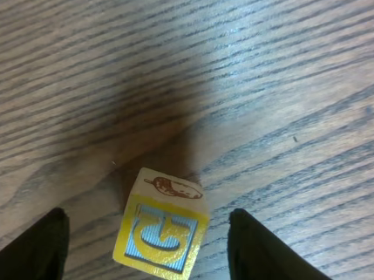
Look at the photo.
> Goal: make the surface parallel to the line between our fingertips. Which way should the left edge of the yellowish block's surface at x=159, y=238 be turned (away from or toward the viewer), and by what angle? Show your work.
Normal (right, down, forward): (0.02, 0.18, -0.98)
Line between the fingertips: (0.99, 0.01, 0.15)
Result: turn it 7° toward the viewer
